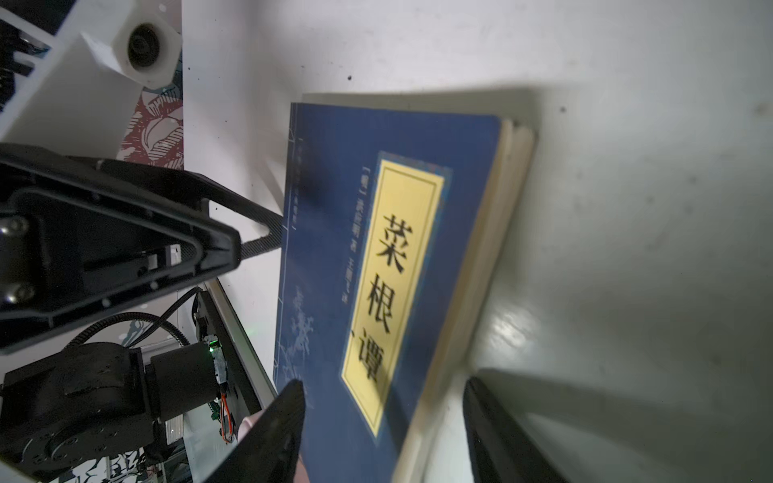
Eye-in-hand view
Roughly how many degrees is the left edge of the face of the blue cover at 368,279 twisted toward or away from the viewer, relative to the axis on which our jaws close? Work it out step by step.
Normal (right, down, forward): x=-0.72, y=0.09, z=-0.69
Line between the fingertips: x=1.00, y=0.00, z=0.01
Result: Away by 47 degrees.
